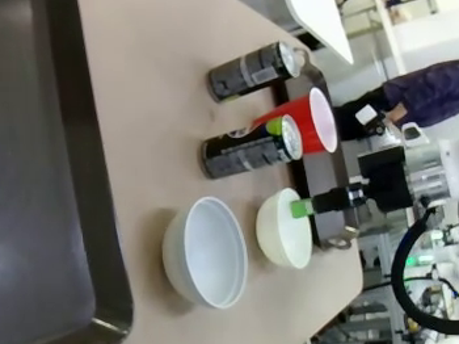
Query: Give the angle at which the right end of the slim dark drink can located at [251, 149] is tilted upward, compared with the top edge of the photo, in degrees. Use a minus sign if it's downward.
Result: 16
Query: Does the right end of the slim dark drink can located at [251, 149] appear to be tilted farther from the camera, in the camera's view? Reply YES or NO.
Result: NO
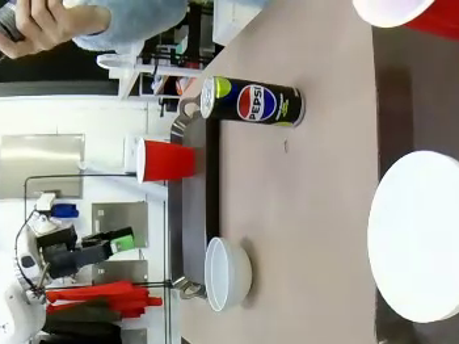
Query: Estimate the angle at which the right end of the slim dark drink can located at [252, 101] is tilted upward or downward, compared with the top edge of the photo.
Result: Down by 7 deg.
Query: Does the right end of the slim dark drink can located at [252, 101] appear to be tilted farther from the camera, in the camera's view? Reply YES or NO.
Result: YES
